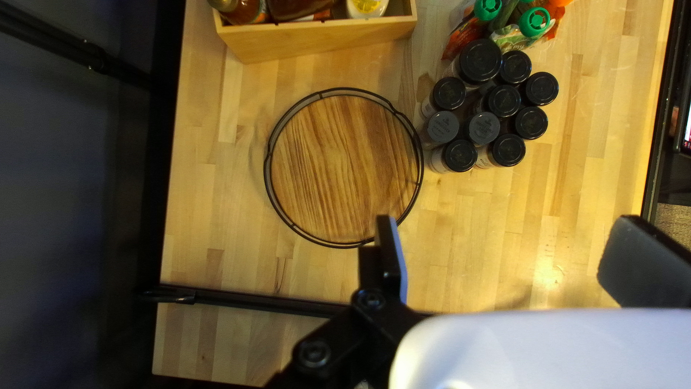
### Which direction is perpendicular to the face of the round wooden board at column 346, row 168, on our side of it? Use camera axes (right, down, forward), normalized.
(-0.02, 0.03, -1.00)

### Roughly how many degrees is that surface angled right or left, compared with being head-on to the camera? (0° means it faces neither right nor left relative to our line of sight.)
1° left.

